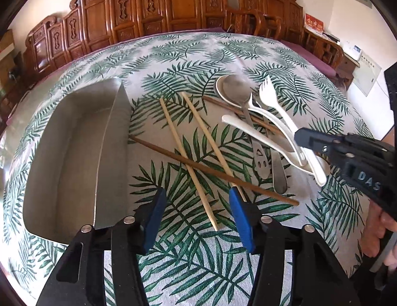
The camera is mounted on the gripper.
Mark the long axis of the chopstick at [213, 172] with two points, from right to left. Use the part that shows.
[298, 204] and [129, 136]
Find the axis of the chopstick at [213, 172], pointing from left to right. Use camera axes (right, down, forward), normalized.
(0.91, 0.35, -0.22)
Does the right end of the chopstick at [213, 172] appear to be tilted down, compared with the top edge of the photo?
Yes.
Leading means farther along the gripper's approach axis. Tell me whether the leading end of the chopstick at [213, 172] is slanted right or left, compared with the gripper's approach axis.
Left.
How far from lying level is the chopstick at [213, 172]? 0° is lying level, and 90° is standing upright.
0 degrees.
